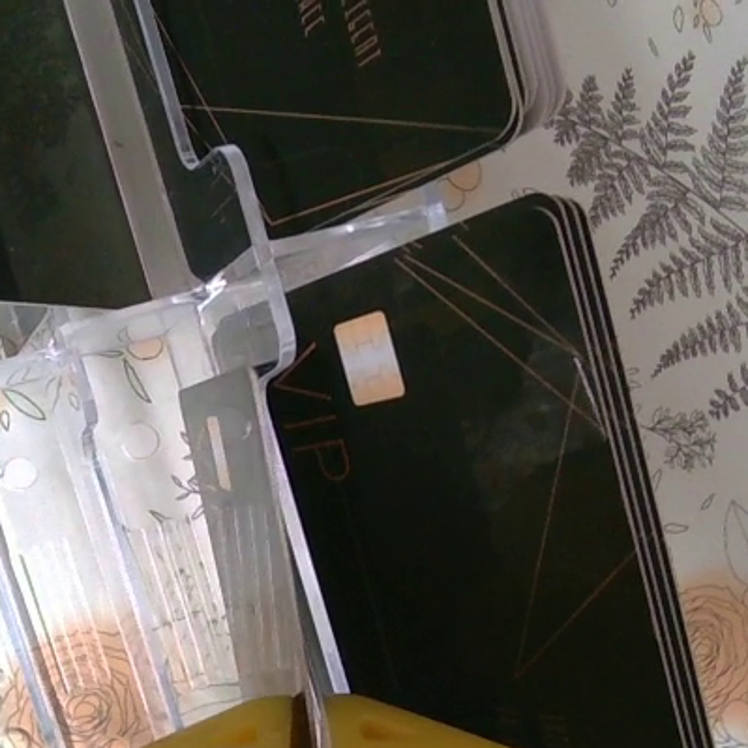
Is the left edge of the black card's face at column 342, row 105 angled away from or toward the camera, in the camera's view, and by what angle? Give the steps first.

Normal (right, down, forward): [-0.55, 0.21, -0.81]
Result: Away by 36°.

